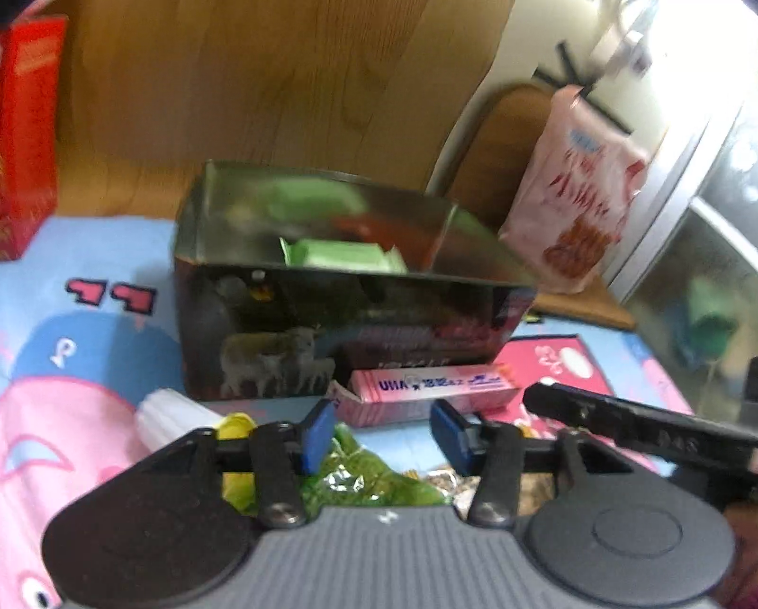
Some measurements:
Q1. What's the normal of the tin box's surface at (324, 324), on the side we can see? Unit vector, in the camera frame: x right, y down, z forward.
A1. x=0.33, y=0.63, z=-0.70

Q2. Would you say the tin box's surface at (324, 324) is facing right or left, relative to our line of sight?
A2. Right.

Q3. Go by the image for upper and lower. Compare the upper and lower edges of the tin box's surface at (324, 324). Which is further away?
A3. Lower.

